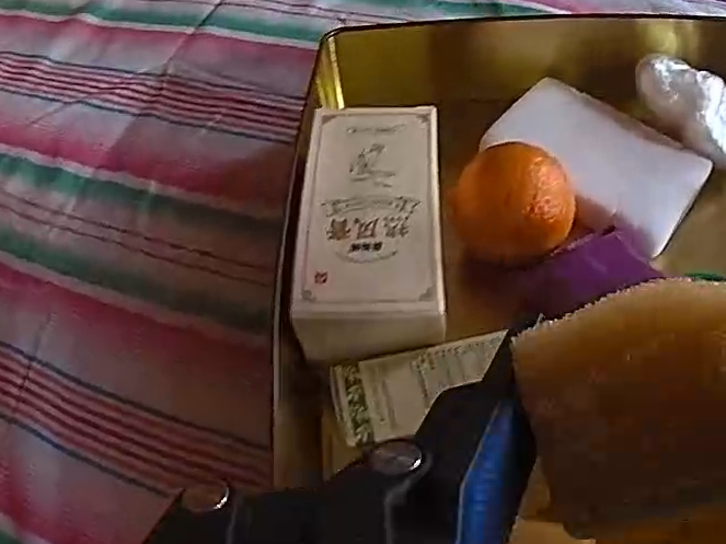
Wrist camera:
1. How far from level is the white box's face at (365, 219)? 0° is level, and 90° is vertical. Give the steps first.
Normal (right, down, forward): [-0.13, -0.56, -0.82]
Up: [-0.14, -0.54, -0.83]
Result: 1 degree
